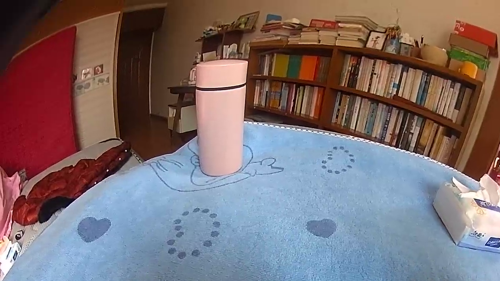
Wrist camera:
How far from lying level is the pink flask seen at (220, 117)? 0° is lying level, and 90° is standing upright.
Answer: 84 degrees
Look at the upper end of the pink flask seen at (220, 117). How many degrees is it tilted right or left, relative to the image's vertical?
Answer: 1 degree left
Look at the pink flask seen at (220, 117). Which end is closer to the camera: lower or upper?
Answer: Upper
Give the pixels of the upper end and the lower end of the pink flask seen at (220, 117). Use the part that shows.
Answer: (221, 59) and (223, 175)
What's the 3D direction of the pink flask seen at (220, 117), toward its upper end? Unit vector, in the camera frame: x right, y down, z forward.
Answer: (0.01, -0.90, -0.44)
